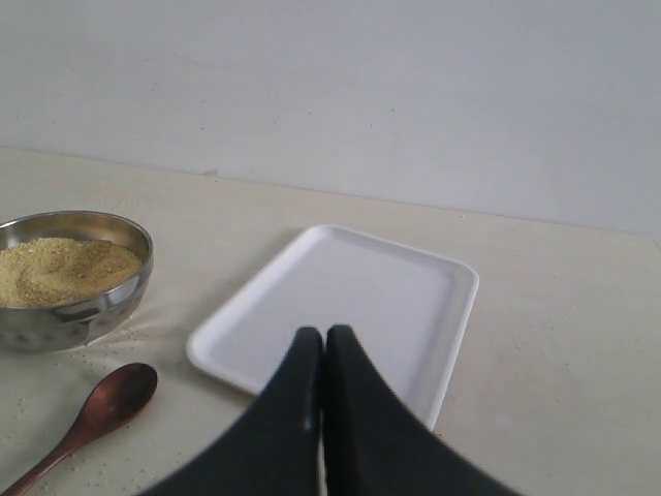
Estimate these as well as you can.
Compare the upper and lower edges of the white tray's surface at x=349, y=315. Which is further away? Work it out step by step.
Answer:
Normal (right, down, forward): x=0.11, y=-0.87, z=-0.49
Result: upper
